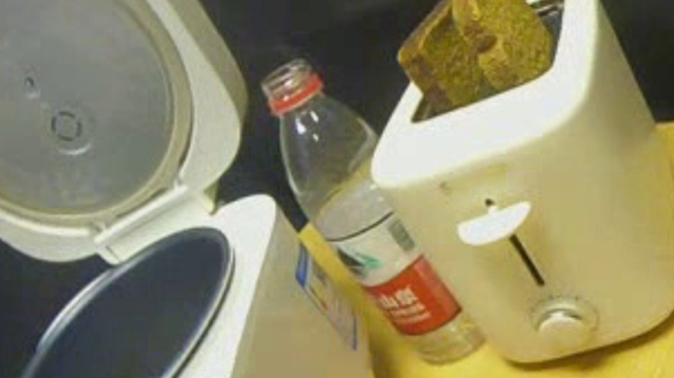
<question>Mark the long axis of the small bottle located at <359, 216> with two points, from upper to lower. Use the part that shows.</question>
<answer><278, 67> and <454, 361></answer>
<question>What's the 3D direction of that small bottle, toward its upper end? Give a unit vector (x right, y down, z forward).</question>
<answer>[-0.47, -0.85, -0.22]</answer>
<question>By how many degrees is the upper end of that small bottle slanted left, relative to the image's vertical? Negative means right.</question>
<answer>31</answer>
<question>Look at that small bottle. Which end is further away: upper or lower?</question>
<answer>Lower.</answer>
